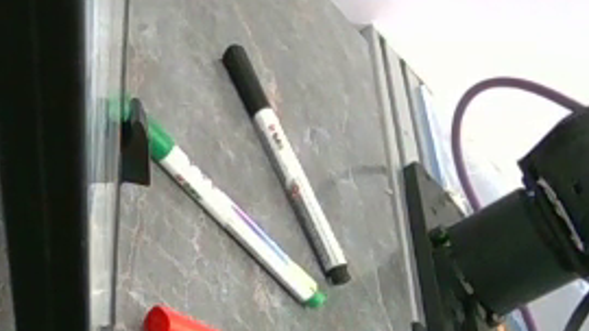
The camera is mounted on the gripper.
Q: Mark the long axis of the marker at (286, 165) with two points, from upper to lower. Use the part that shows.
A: (229, 47) and (344, 283)
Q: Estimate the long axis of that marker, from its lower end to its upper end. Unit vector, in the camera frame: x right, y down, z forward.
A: (-0.40, -0.83, 0.38)
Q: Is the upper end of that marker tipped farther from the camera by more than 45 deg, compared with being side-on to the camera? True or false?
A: false
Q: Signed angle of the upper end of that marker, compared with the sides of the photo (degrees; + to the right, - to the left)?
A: -26
